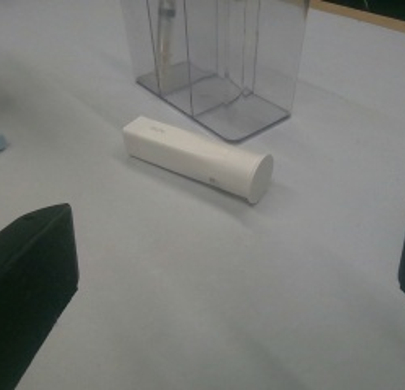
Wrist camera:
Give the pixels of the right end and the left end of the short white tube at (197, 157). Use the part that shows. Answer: (269, 183) and (123, 130)
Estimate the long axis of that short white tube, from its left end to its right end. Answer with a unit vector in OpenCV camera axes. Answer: x=0.81, y=0.34, z=-0.47
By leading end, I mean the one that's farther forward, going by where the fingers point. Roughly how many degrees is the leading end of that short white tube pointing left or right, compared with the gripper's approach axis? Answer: left by 55°
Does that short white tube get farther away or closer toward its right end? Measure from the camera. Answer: closer
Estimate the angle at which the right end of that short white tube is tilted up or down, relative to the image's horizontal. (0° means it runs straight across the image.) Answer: down by 20°
